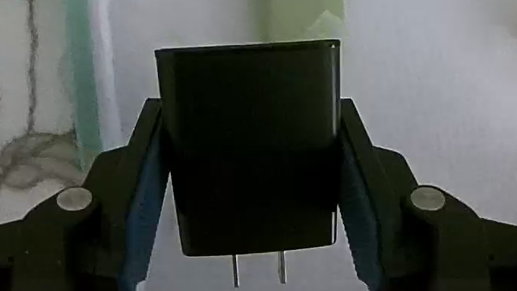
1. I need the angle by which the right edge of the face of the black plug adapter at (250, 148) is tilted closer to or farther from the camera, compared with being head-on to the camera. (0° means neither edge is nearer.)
Farther from the camera by 2°
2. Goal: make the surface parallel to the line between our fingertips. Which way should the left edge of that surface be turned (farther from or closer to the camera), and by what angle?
Turn it farther from the camera by 1°
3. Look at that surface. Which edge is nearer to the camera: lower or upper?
The upper edge
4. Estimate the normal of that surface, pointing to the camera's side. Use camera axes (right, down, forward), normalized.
(0.05, 0.28, -0.96)
